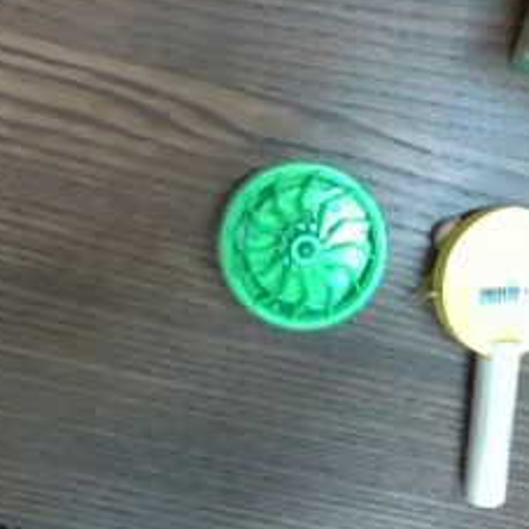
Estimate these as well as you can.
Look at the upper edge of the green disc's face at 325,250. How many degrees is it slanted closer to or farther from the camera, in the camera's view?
Closer by 4°
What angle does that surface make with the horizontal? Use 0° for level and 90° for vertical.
1°
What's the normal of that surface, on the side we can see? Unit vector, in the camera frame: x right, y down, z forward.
[-0.02, 0.09, -1.00]
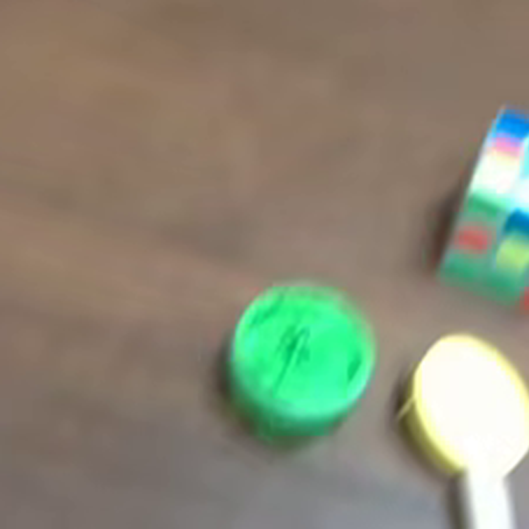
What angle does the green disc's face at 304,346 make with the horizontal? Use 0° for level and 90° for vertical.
1°
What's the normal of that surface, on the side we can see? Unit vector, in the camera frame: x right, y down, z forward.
[0.17, -0.62, -0.76]
